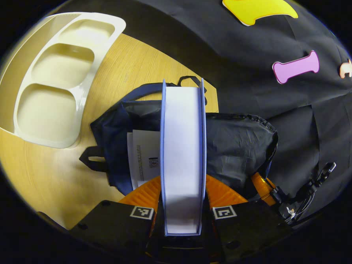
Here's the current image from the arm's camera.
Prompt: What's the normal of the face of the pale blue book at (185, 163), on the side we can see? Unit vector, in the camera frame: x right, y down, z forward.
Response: x=-0.01, y=-0.14, z=-0.99

